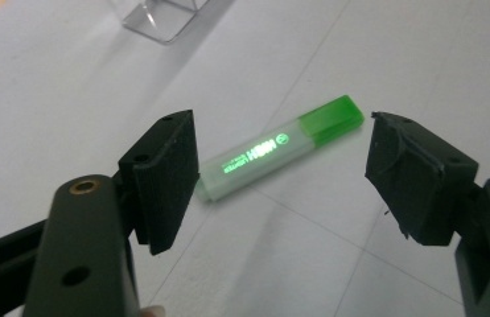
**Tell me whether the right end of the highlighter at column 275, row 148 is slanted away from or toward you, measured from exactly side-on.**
away

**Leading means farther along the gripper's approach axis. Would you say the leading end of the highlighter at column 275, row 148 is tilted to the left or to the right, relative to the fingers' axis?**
right

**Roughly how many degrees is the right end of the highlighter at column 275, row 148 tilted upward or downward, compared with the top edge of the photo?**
27° up

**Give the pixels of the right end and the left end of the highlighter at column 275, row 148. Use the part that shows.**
column 358, row 105 and column 195, row 189

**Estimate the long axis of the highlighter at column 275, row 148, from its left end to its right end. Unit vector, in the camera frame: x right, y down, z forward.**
(0.89, -0.46, 0.07)

